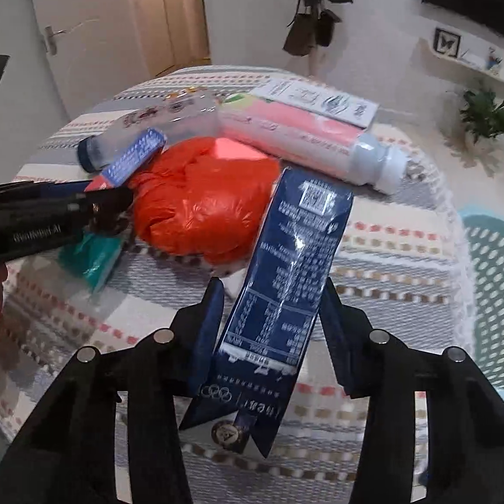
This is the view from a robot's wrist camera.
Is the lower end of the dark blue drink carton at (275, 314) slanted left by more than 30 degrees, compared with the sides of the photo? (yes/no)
No

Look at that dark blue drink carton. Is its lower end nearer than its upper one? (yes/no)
Yes

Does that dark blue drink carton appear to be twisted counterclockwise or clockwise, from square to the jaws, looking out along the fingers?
Clockwise

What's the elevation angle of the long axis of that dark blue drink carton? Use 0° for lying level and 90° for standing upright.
8 degrees

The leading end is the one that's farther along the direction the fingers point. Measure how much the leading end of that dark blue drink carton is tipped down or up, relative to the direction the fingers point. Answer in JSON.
{"direction": "up", "degrees": 46}

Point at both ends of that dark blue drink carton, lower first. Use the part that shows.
(226, 449) and (318, 175)

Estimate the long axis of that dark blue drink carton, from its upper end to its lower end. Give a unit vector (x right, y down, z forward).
x=-0.34, y=0.88, z=-0.33

